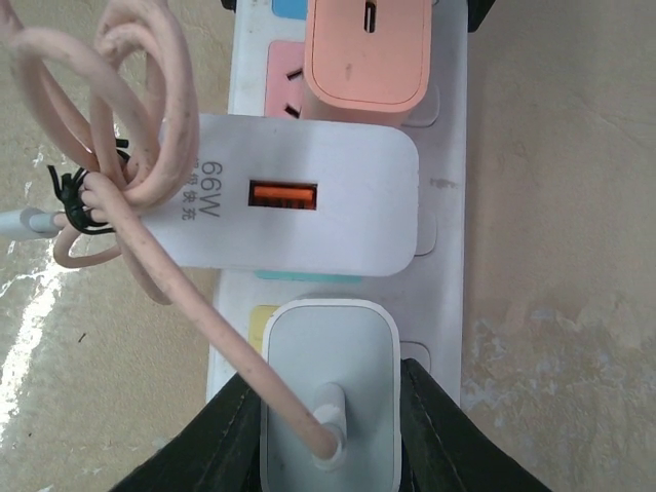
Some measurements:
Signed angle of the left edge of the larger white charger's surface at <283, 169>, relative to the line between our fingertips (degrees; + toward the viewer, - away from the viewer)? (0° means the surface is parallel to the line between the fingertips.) 7
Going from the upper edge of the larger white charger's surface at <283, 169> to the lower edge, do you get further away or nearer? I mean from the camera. nearer
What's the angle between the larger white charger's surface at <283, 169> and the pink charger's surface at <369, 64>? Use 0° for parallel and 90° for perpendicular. 1°
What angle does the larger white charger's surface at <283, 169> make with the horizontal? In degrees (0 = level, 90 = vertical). 6°
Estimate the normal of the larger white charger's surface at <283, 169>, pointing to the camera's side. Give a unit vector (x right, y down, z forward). [0.10, -0.08, -0.99]
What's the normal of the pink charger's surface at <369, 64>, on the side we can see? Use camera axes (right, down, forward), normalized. [0.11, -0.06, -0.99]
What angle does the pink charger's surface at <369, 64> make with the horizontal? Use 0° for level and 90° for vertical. 7°
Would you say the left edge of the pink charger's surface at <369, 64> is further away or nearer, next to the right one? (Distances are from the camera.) nearer
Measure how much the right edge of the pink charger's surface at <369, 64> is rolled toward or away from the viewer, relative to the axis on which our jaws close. away by 7°
